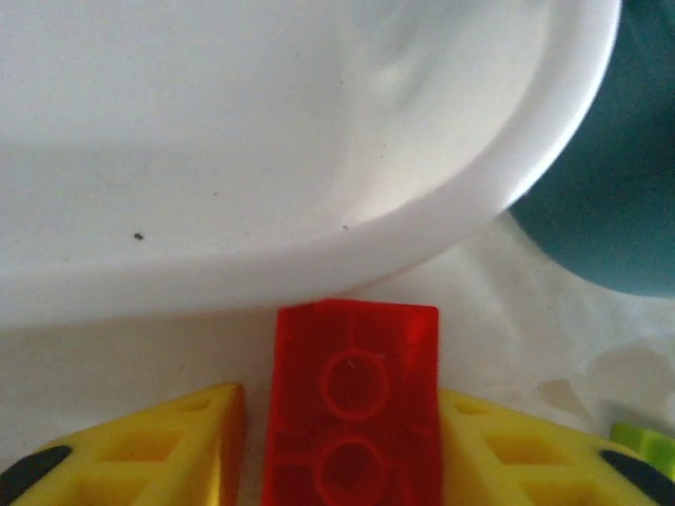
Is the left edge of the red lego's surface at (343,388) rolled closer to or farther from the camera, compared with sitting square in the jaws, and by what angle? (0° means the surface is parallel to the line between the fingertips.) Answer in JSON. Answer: {"direction": "closer", "degrees": 5}
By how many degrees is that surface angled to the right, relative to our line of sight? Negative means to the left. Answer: 7
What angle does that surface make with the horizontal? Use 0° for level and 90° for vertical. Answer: 3°
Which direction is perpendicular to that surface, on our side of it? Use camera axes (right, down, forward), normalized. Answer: (0.11, -0.24, -0.97)
